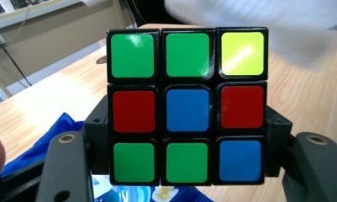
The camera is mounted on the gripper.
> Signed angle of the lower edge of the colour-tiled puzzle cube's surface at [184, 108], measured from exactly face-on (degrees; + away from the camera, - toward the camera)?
8
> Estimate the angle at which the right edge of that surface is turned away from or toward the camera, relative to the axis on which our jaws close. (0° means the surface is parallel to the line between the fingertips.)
2° toward
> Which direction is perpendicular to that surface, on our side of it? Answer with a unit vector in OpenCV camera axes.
[0.02, 0.09, -1.00]
